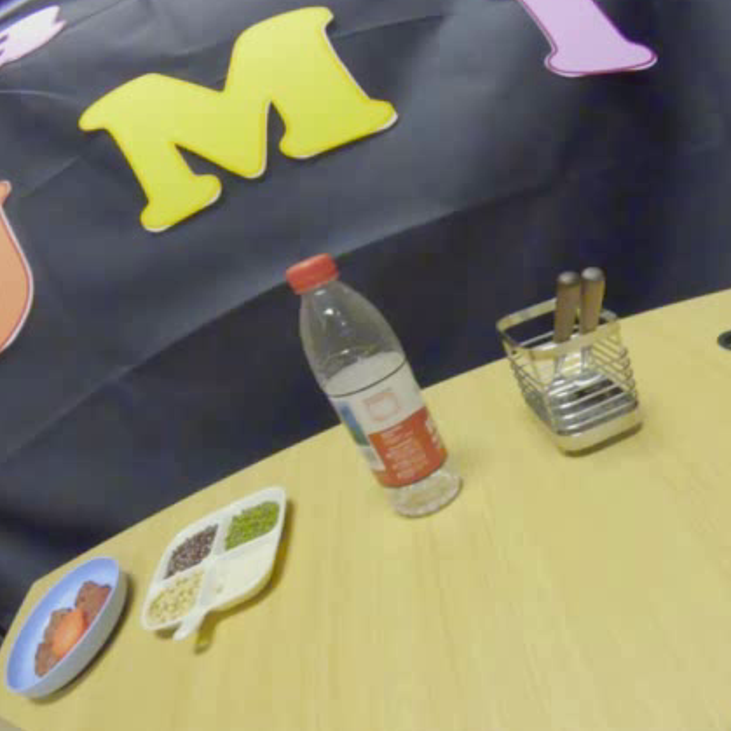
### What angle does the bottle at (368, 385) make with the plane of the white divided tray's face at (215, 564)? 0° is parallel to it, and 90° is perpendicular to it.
83°

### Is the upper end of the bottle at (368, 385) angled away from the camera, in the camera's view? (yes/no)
no

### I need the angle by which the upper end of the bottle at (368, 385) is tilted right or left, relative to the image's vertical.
28° left

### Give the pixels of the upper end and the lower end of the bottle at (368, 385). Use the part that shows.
(303, 261) and (435, 510)

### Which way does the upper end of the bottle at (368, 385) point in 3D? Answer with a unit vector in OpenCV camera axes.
[-0.41, -0.90, -0.17]

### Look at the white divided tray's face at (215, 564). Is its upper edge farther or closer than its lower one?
farther

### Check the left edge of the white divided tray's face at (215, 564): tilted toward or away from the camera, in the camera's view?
away from the camera

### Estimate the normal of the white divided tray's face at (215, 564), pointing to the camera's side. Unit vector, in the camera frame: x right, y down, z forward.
[-0.44, -0.85, -0.29]

